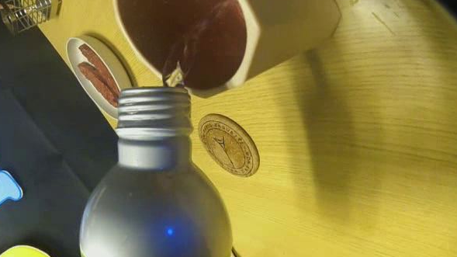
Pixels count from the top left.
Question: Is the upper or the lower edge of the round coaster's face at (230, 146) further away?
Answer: Lower.

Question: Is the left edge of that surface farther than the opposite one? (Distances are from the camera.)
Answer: Yes.

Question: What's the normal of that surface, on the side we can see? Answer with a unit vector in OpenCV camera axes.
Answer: (-0.63, 0.44, -0.64)

